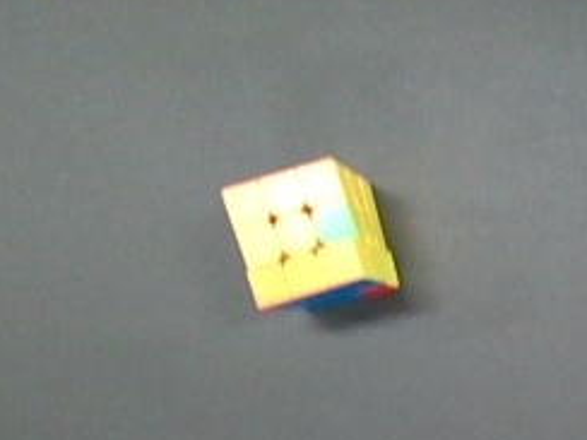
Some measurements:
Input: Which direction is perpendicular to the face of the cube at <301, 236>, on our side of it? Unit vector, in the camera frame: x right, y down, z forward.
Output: [-0.31, -0.10, -0.94]
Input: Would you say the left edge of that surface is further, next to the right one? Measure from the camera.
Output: yes
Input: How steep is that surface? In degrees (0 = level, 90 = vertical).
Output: 4°
